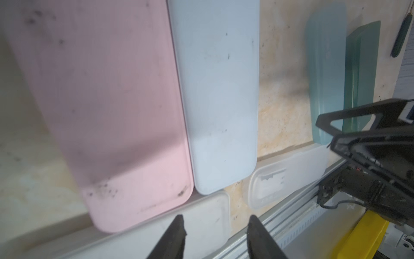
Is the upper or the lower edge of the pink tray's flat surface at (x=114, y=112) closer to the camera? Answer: upper
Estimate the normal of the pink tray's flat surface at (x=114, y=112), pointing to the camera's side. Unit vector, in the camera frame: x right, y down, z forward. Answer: (0.48, 0.24, -0.85)
